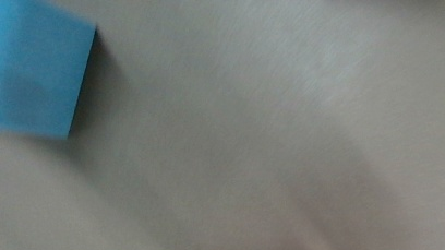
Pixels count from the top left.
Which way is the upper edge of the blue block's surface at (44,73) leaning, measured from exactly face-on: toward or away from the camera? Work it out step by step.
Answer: Normal (right, down, forward): (0.85, 0.37, -0.37)
Result: toward the camera
